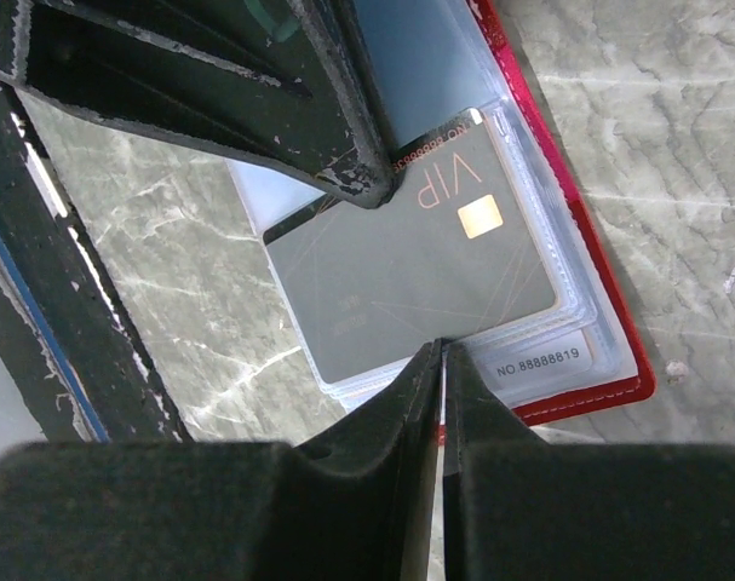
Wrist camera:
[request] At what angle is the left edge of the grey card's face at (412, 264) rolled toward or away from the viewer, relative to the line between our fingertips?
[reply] away from the viewer by 22 deg
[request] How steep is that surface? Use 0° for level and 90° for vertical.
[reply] 5 deg
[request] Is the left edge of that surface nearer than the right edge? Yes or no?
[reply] no
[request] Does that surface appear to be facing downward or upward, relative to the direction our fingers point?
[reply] upward
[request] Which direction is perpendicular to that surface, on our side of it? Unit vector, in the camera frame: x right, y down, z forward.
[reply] [-0.53, 0.23, -0.82]
